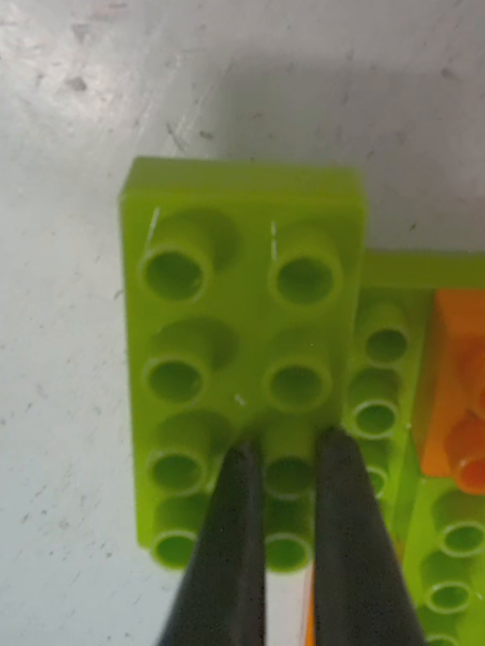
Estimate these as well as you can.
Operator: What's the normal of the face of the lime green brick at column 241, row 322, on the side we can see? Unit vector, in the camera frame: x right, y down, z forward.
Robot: (0.06, 0.63, -0.77)
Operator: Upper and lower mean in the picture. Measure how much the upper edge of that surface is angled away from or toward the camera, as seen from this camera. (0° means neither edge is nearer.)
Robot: 39 degrees toward the camera.
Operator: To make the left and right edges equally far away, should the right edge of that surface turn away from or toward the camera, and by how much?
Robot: Turn it 4 degrees toward the camera.
